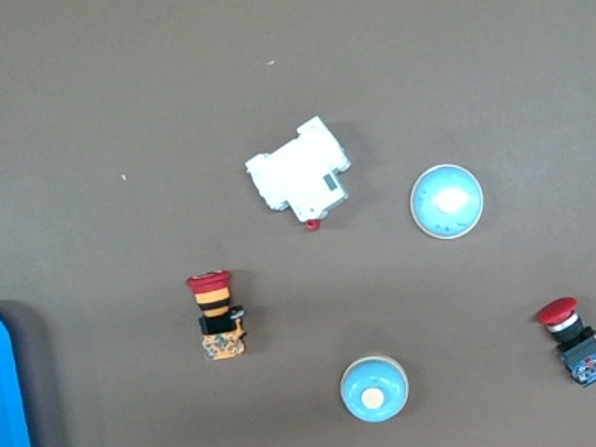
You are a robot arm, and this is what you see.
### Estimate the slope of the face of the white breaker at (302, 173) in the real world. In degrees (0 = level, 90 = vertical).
1 degree.

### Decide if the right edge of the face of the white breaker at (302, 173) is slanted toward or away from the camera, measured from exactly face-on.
Toward the camera.

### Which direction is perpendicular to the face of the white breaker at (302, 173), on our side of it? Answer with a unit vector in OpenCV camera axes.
[-0.19, 0.00, -0.98]

